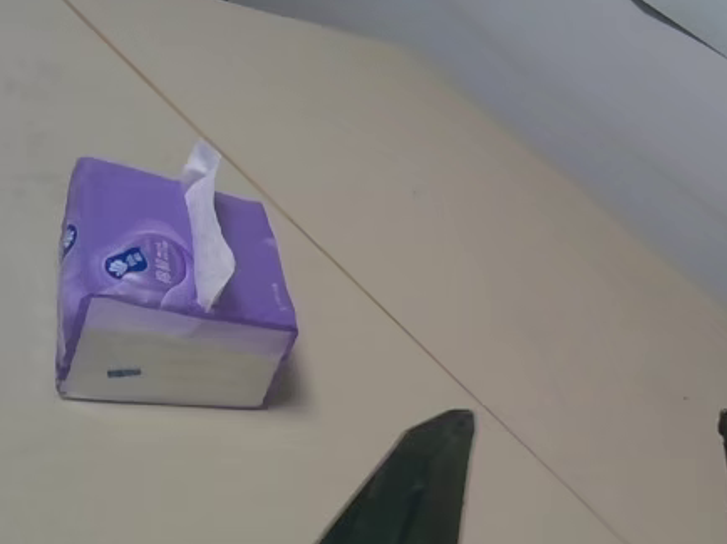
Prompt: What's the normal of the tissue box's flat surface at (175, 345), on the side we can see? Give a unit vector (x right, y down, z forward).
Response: x=0.24, y=0.57, z=-0.79

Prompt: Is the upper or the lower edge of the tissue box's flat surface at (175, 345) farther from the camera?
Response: The lower edge.

